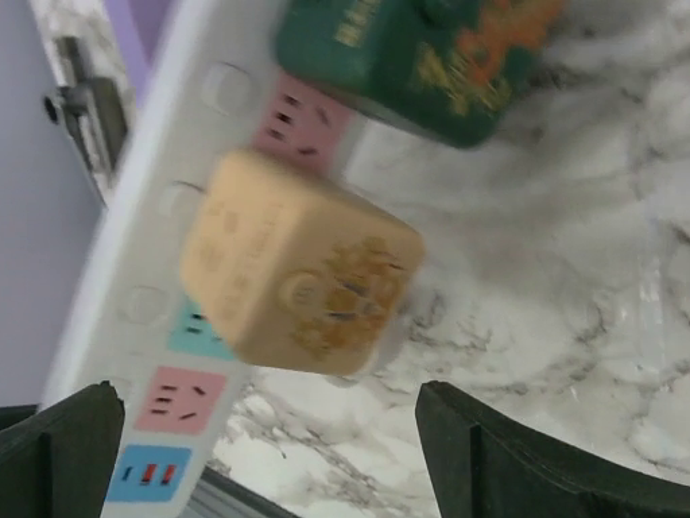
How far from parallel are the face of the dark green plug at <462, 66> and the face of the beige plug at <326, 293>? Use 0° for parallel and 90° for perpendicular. 4°.
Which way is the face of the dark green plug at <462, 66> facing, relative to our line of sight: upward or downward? Downward.
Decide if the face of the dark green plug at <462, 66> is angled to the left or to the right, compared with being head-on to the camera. To the right.
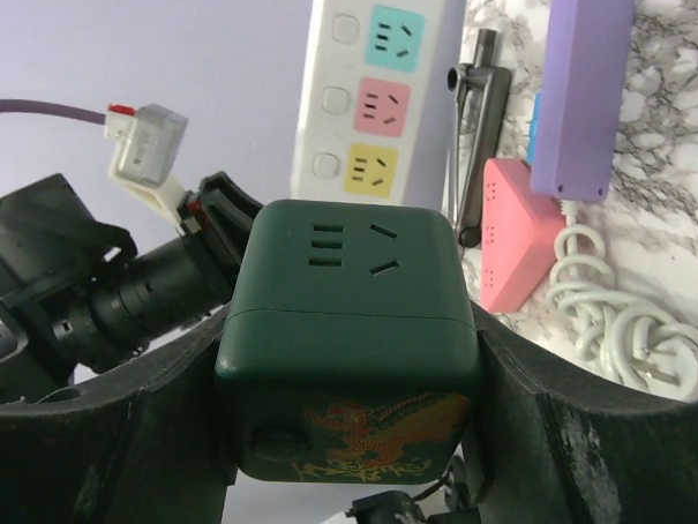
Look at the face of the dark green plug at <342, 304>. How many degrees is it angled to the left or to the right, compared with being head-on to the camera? 3° to the right.
